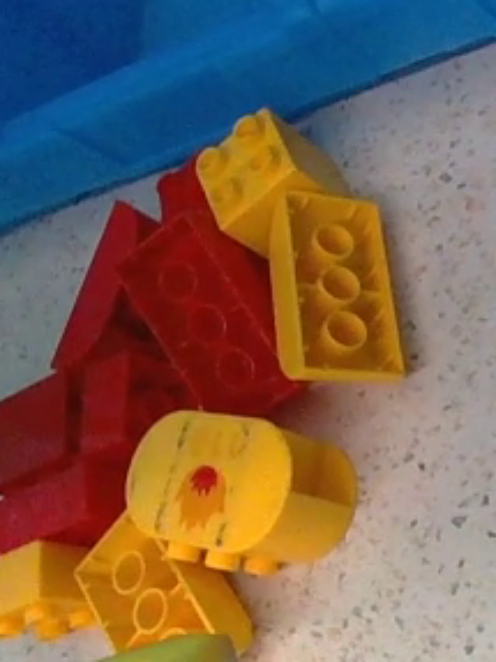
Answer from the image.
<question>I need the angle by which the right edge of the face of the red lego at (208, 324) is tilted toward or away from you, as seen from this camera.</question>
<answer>31 degrees toward me.</answer>
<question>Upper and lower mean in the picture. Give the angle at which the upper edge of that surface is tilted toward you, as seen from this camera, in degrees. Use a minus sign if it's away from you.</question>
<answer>-6</answer>
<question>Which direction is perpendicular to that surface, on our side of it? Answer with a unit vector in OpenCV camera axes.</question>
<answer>(-0.49, -0.08, -0.87)</answer>
